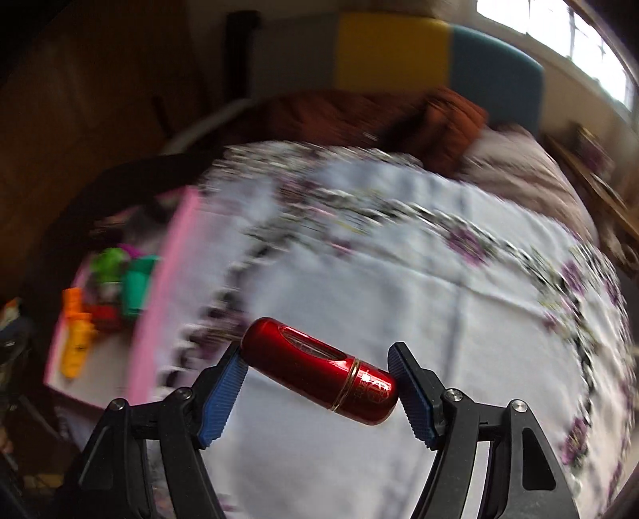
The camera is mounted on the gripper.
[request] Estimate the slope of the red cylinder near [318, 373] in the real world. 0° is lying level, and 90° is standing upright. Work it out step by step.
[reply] Ends: left [245, 331]; right [392, 409]
Axis, right to left (right, down, forward): x=-0.88, y=-0.43, z=0.21
Up: x=-0.02, y=-0.62, z=-0.78
Result: 7°
